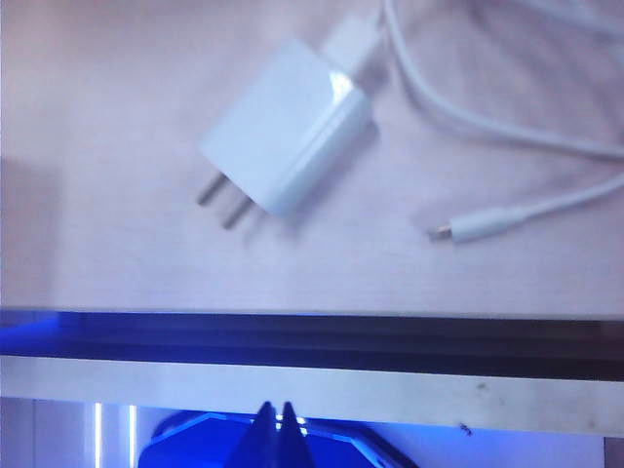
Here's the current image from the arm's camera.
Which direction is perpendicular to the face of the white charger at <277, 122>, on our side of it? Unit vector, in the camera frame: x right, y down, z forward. (-0.20, -0.10, -0.97)
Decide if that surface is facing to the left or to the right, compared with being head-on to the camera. left
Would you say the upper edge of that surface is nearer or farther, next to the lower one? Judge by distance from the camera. farther
